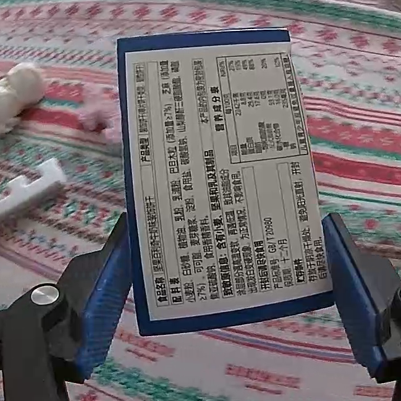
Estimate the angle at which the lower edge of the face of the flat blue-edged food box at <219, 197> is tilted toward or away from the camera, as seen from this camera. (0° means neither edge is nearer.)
toward the camera by 3 deg

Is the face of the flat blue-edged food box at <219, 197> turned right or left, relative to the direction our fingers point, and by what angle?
right by 6 deg

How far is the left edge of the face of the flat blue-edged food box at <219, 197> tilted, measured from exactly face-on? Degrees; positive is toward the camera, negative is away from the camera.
4

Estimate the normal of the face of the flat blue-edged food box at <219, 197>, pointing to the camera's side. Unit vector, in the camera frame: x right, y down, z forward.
x=0.01, y=-0.05, z=-1.00

